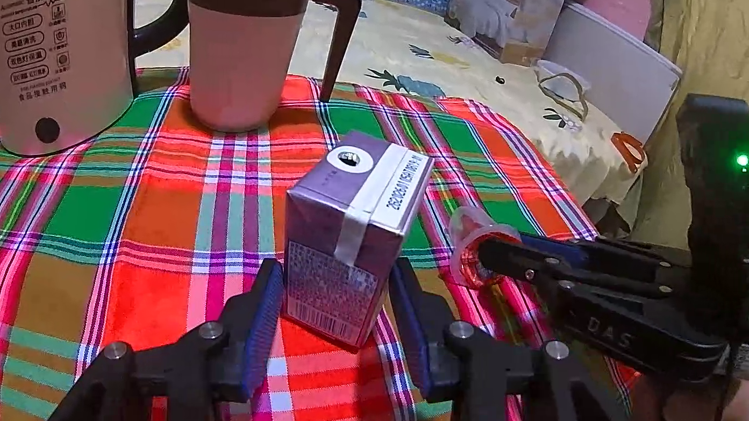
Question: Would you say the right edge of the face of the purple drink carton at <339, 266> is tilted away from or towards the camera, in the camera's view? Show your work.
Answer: Normal (right, down, forward): x=-0.24, y=0.51, z=-0.83
Result: Towards.

